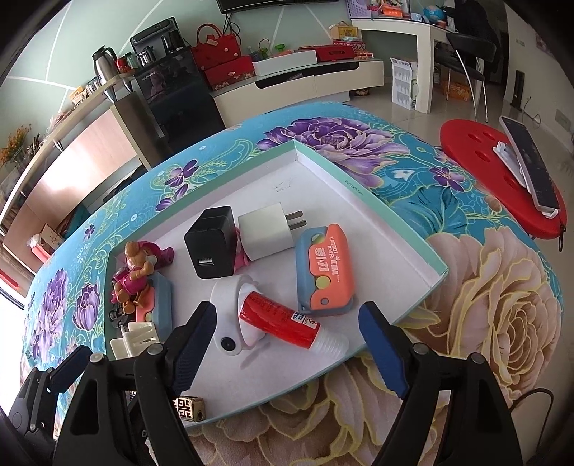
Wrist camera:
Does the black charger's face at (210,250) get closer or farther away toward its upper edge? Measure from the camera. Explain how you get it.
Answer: Normal (right, down, forward): x=0.06, y=0.45, z=-0.89
Result: closer
